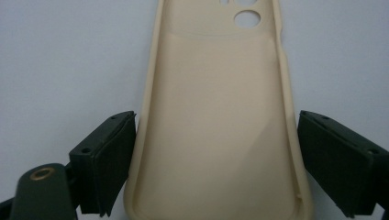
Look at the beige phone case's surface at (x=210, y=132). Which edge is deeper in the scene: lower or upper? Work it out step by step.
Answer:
Normal (right, down, forward): [-0.07, -0.41, -0.91]
Result: the upper edge
